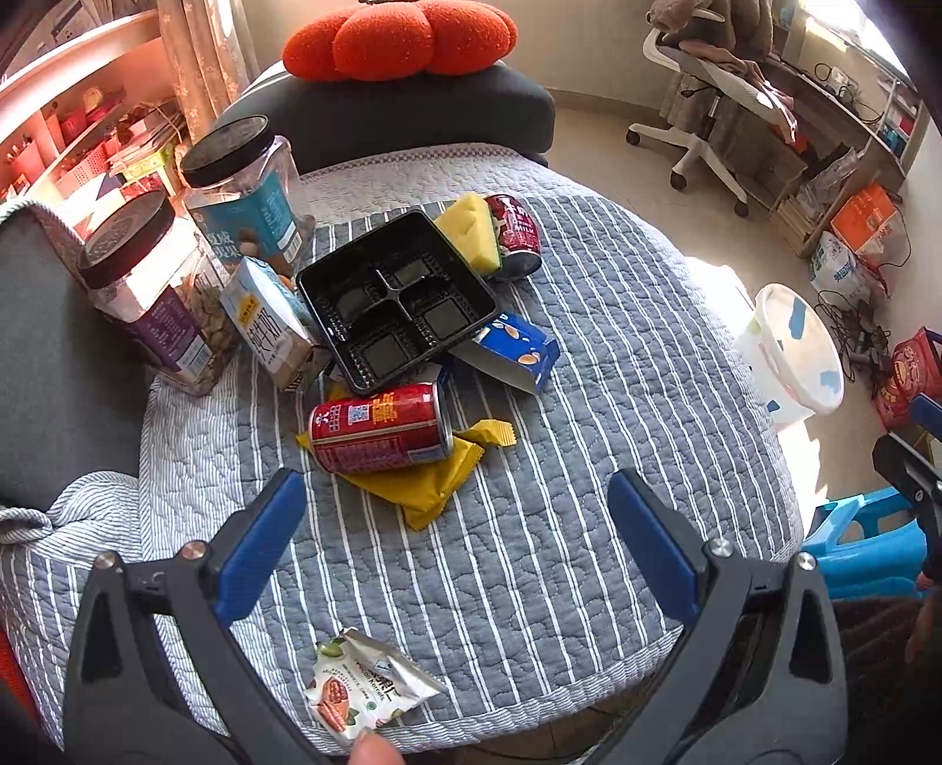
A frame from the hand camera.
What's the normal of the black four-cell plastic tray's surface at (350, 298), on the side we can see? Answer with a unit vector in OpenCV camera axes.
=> [-0.02, -0.26, -0.97]
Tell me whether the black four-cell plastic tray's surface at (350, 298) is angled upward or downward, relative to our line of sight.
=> up
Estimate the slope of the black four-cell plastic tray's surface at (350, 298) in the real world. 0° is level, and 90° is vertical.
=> 13°
